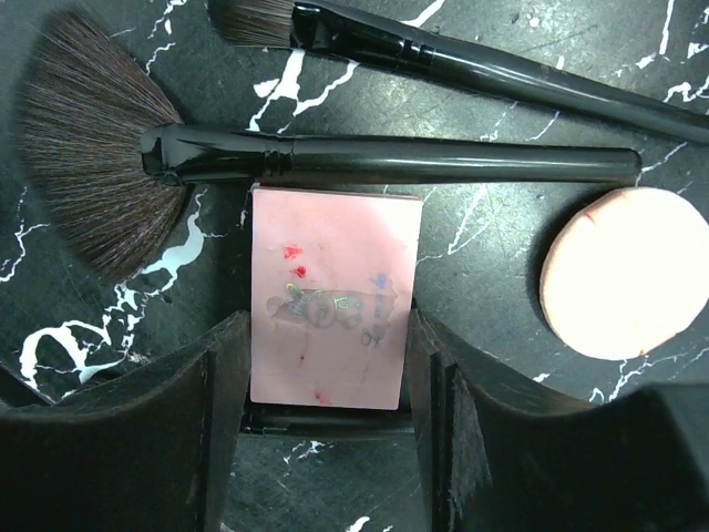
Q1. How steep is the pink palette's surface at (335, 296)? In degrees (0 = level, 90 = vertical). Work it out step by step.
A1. Normal (right, down, forward): x=0.02, y=0.25, z=-0.97
Up: x=0.04, y=0.28, z=-0.96
Result: 2 deg

